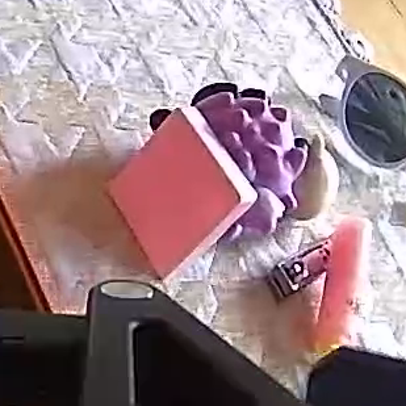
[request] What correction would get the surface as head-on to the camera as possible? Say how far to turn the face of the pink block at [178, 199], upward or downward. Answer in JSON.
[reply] {"turn": "up", "degrees": 4}
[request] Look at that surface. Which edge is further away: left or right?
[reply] left
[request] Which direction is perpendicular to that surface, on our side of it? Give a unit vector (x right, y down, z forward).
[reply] [-0.48, 0.06, -0.87]
